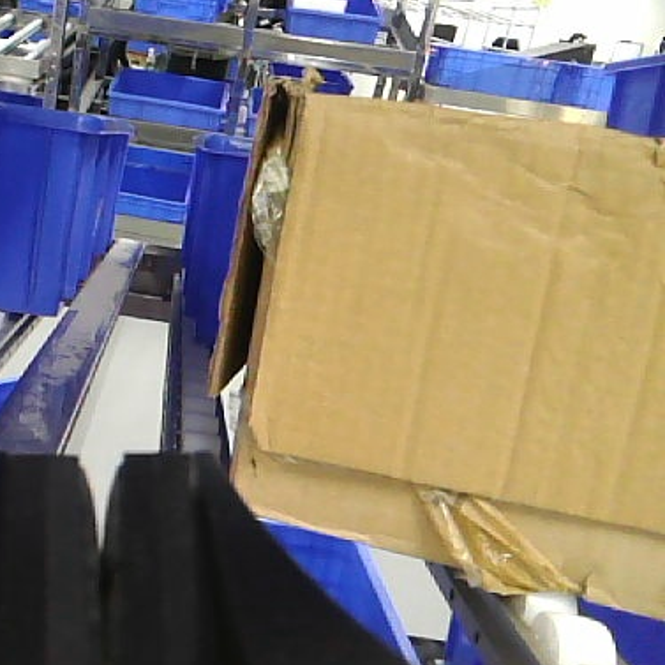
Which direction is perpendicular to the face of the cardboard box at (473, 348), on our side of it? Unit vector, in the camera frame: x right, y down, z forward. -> [0.06, 0.16, -0.98]
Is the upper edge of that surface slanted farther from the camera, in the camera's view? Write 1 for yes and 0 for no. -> 0
